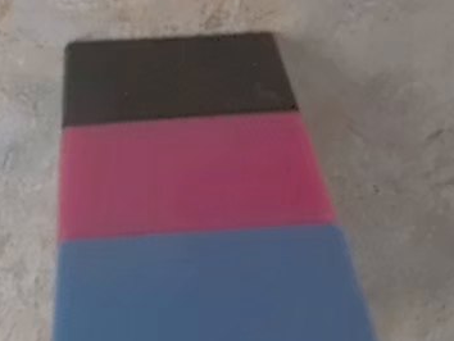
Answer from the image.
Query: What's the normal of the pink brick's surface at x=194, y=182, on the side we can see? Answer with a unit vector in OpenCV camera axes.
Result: x=-0.01, y=-0.76, z=-0.65
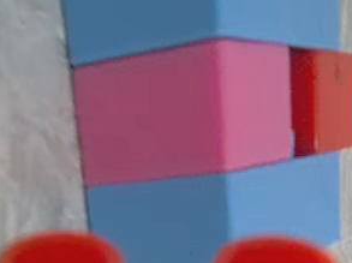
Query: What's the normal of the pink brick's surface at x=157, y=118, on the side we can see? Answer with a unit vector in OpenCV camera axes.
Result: x=-0.32, y=0.04, z=-0.95
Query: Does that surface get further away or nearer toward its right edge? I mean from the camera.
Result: nearer
